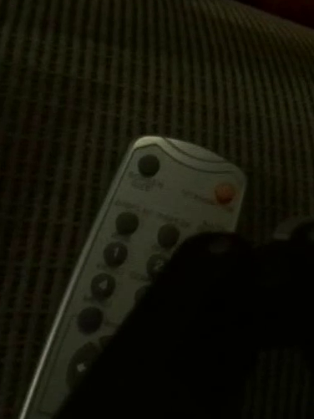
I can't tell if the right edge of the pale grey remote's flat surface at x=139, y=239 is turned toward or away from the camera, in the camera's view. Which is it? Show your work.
Normal (right, down, forward): [0.20, -0.17, -0.96]
Result: Away from the camera
